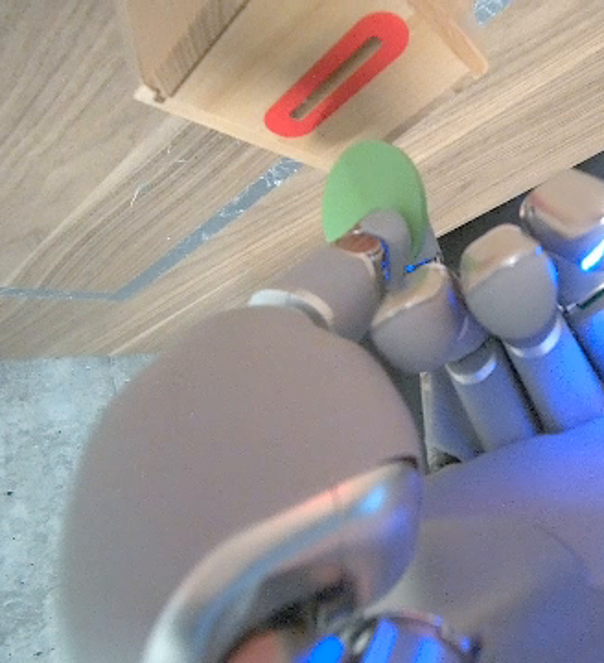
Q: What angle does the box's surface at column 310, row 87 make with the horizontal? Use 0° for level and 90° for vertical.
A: 2°.
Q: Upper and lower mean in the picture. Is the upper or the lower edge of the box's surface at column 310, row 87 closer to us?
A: Upper.
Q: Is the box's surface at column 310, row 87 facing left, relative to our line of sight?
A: No.
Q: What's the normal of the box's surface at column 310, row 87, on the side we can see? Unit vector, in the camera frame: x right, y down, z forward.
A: (0.25, 0.94, -0.24)
